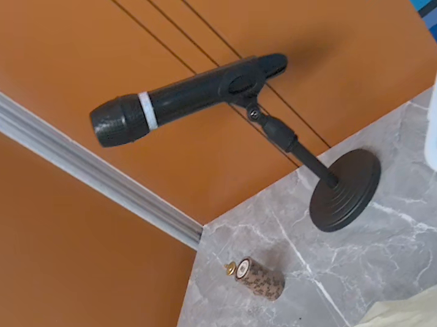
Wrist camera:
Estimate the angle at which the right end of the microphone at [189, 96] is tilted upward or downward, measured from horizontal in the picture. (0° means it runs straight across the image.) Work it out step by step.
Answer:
Ends: right [287, 61]; left [94, 130]
Result: 20° up
